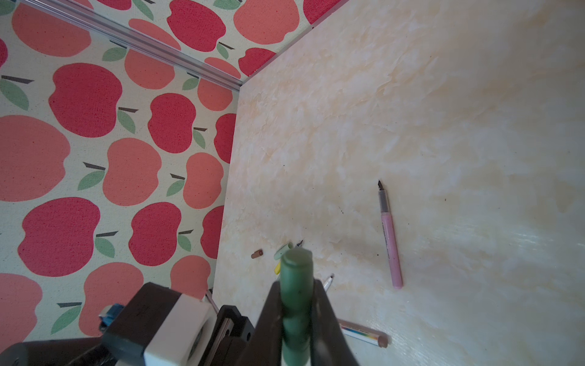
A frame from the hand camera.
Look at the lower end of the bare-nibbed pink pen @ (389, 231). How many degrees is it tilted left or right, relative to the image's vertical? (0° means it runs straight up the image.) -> 9 degrees right
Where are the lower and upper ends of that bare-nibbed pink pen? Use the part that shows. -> (398, 288) and (380, 180)
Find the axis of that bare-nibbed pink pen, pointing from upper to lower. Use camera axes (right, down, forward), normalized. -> x=0.04, y=0.96, z=-0.26
